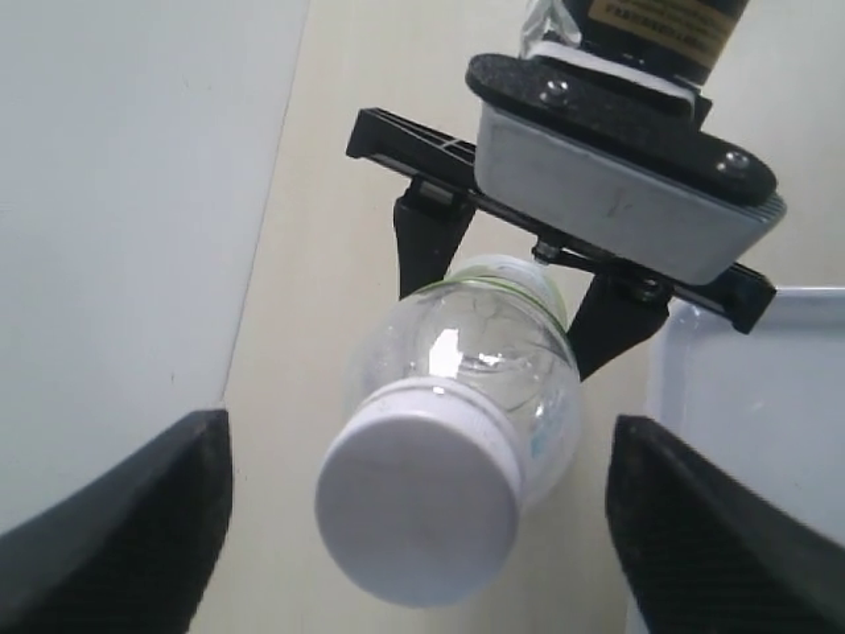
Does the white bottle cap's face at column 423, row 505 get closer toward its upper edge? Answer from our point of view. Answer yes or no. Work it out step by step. Normal (right, down, forward): [-0.21, 0.18, -0.96]
Result: yes
